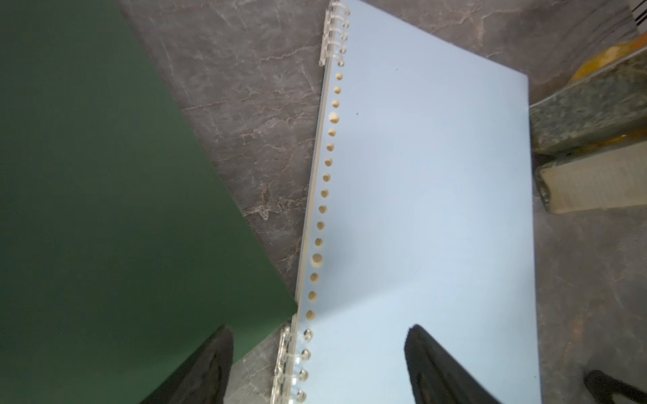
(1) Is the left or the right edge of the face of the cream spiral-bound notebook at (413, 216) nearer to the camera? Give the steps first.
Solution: Normal (right, down, forward): x=0.25, y=-0.14, z=-0.96
Result: the left edge
